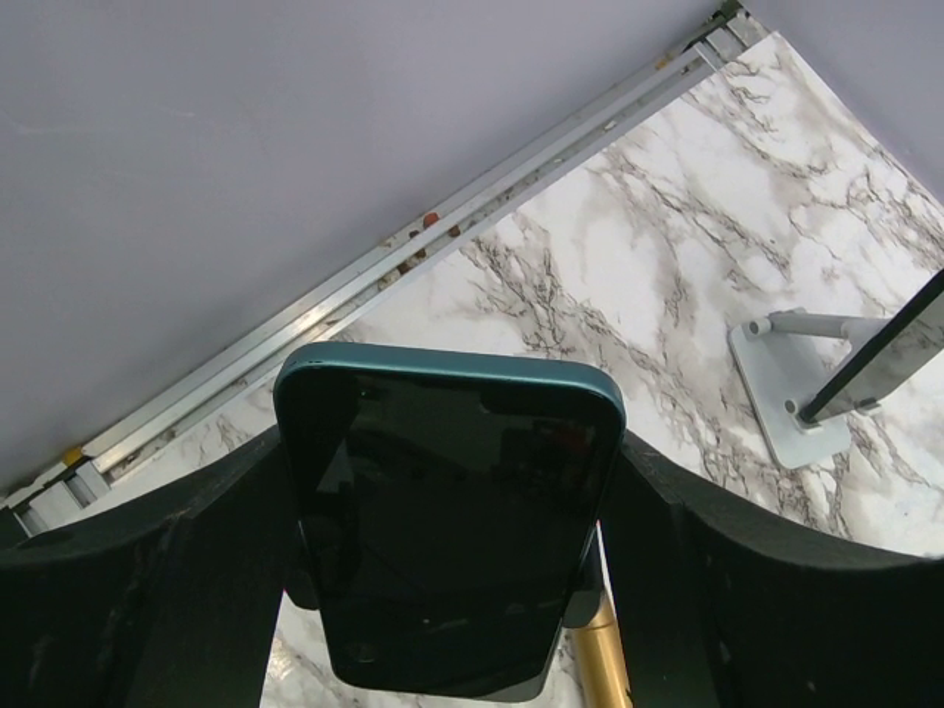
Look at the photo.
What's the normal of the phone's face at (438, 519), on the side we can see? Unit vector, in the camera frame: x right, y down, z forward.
(-0.02, 0.56, -0.83)
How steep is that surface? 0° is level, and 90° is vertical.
50°.
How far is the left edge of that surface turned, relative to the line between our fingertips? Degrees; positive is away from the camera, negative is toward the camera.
1
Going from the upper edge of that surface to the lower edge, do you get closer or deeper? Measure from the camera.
Deeper.
